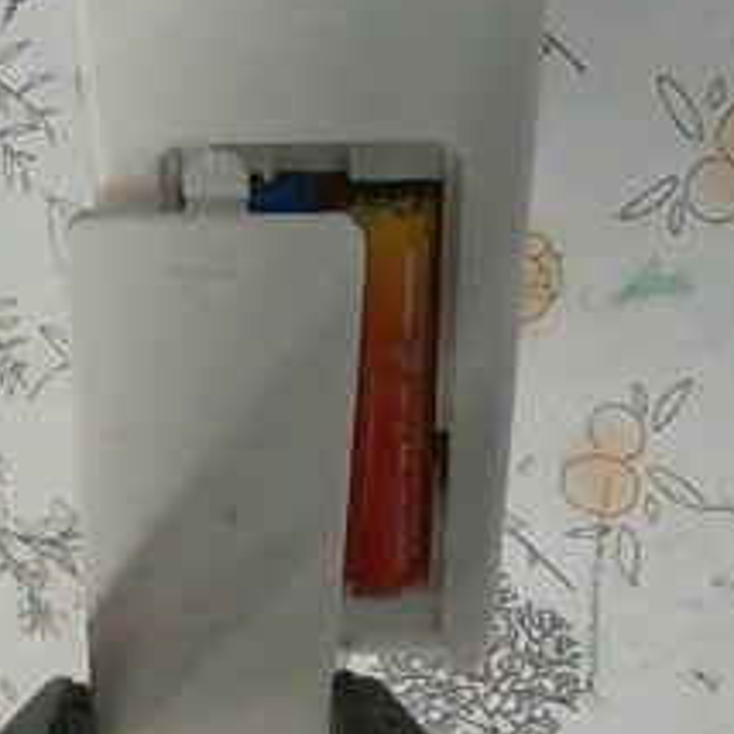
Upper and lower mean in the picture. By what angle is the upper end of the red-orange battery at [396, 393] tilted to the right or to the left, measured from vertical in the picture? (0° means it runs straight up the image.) To the right by 4°.
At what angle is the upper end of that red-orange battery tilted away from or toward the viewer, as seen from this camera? Toward the viewer by 24°.
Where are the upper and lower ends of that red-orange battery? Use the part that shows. [409, 186] and [383, 596]
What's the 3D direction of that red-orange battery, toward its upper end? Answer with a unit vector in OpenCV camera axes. (0.04, -0.92, -0.39)
